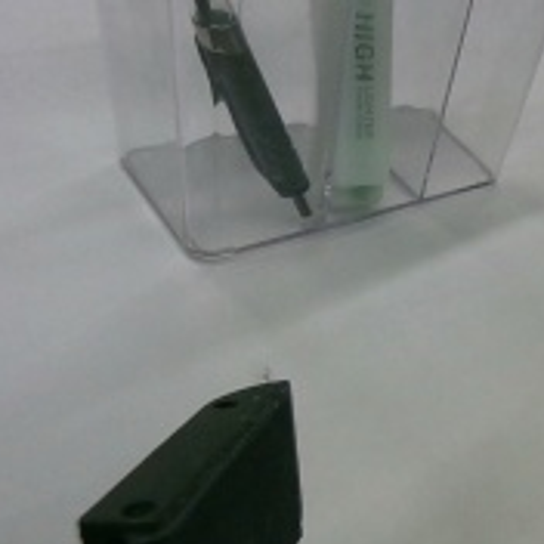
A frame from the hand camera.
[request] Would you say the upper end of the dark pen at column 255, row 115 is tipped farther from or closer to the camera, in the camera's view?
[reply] Closer
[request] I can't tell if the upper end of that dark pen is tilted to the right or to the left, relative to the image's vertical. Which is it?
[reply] Left
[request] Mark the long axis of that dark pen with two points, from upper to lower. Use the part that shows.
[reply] column 198, row 0 and column 304, row 215
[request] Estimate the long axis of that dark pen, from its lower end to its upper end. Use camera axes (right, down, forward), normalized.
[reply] [-0.33, -0.54, -0.77]
